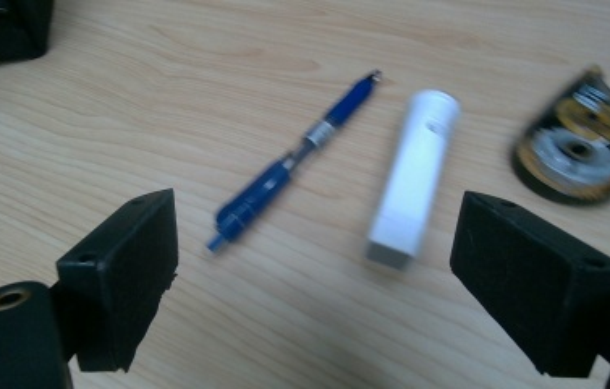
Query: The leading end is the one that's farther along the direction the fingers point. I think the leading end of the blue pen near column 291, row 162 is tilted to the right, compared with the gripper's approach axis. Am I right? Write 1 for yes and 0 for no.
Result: 1
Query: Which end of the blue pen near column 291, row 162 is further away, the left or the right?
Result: the right end
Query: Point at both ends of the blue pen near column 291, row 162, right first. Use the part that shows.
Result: column 380, row 73 and column 206, row 246
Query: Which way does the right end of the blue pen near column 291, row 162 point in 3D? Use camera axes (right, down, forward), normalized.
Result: x=0.60, y=-0.65, z=0.46
